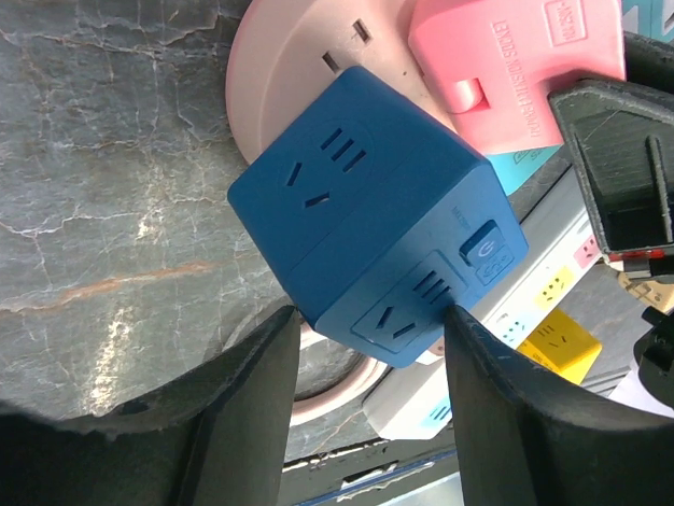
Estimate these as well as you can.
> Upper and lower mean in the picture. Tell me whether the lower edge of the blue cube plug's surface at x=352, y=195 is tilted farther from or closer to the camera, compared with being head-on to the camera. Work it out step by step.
Normal (right, down, forward): x=-0.45, y=-0.25, z=-0.85
Result: Closer to the camera.
